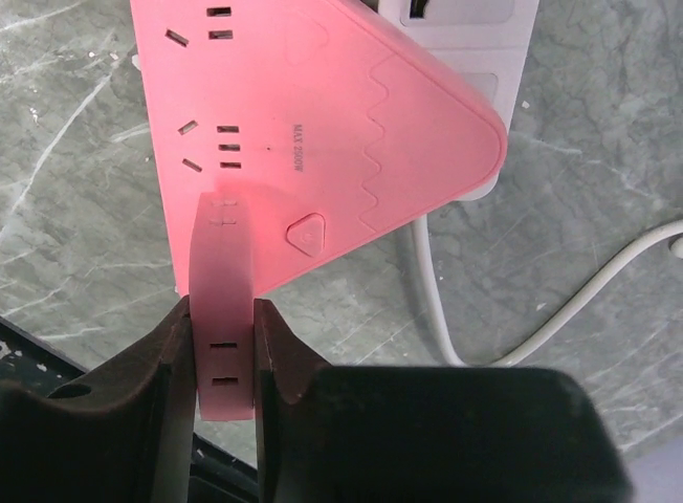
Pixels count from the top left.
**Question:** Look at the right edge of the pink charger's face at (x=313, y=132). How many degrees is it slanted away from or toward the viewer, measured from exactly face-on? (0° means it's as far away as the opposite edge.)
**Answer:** 0°.

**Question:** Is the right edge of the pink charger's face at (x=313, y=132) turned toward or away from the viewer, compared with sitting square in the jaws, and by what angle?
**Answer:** 7° toward.

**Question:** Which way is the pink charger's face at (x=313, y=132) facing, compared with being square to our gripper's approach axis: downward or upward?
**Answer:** Up.

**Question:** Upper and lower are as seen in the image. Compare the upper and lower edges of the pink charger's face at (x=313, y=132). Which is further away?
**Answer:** Lower.

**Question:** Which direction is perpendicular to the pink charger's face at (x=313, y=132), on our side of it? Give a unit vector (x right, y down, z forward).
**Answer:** (0.05, 0.50, -0.87)

